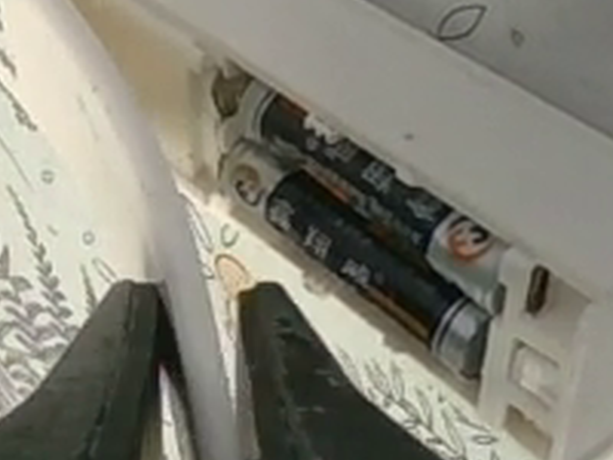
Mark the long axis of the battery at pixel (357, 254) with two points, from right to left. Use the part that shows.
(490, 358) and (227, 153)
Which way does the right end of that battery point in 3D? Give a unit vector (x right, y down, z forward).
(0.65, 0.51, -0.56)
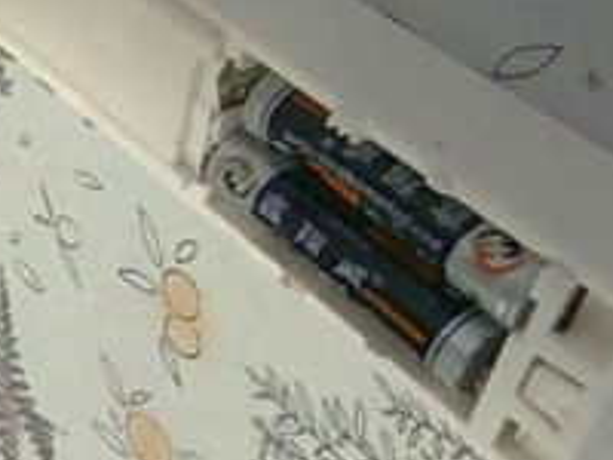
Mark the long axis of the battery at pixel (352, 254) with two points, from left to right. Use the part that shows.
(223, 143) and (491, 373)
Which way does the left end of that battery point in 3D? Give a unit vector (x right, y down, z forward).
(-0.64, -0.59, 0.50)
